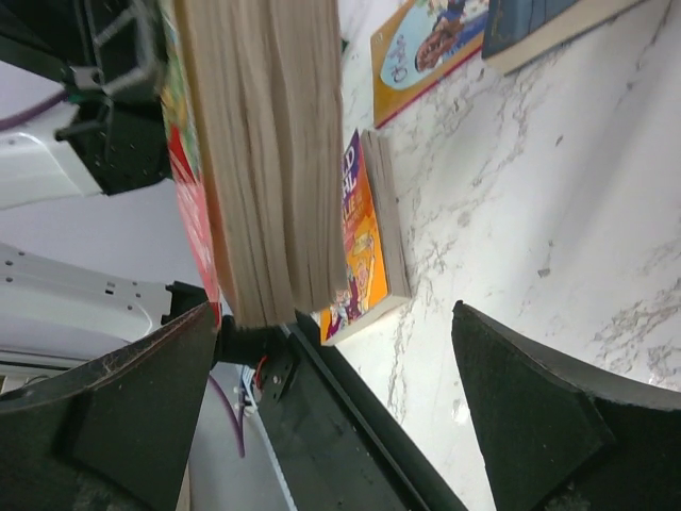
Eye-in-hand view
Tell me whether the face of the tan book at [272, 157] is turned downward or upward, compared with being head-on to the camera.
Downward
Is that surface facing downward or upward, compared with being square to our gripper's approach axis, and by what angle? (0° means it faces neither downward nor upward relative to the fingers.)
Upward by 25°
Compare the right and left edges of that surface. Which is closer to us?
The left edge
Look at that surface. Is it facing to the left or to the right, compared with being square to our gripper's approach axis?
To the right
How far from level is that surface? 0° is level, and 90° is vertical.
88°
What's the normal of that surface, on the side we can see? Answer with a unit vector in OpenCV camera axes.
(0.42, 0.38, -0.82)
